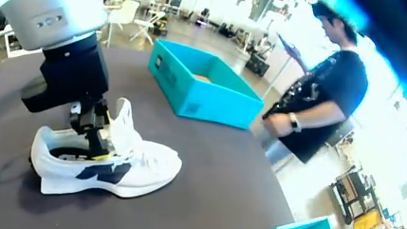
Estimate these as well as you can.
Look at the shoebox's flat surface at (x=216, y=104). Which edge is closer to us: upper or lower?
Upper.

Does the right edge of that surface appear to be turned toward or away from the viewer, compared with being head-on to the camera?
Away.

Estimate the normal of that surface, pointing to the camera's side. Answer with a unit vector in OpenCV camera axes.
x=0.37, y=0.65, z=-0.67

